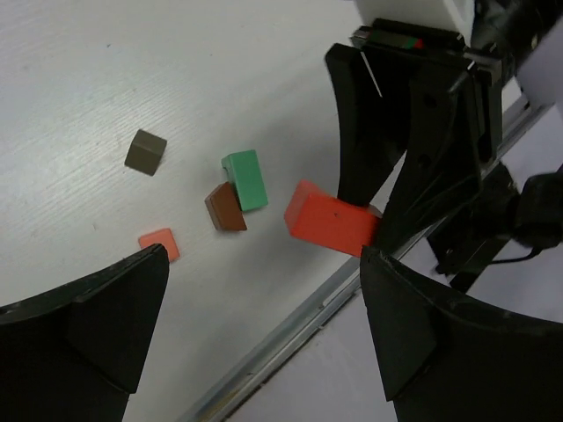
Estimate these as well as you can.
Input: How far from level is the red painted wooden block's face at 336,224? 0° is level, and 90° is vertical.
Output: 26 deg
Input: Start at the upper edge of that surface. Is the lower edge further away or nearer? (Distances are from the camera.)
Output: further away
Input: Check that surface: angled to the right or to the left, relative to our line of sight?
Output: right
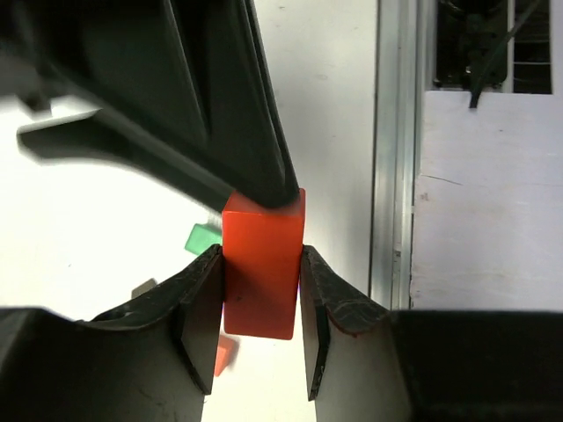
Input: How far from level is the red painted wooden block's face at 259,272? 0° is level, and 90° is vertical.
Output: 32 deg
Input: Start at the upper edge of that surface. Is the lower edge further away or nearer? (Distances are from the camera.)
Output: further away
